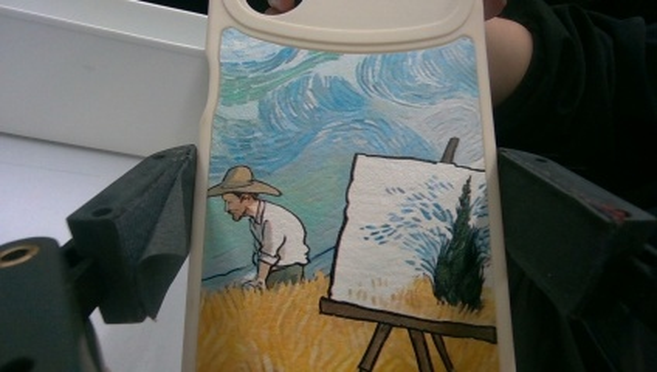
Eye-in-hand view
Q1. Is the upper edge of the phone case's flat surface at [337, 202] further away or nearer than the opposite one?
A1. Further away.

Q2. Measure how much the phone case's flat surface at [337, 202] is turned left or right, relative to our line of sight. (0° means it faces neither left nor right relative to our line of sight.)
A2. Right by 3 degrees.

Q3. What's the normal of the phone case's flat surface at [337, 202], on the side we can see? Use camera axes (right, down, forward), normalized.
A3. (0.02, -0.23, -0.97)

